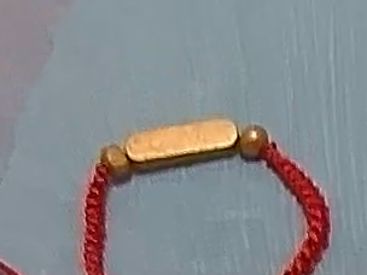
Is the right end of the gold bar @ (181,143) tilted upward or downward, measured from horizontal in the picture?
Up.
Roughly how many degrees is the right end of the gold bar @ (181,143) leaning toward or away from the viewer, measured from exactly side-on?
5 deg toward.
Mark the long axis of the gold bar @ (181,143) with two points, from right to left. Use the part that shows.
(238,134) and (124,154)
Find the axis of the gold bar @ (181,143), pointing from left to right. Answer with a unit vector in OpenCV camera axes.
[0.98, -0.16, -0.08]
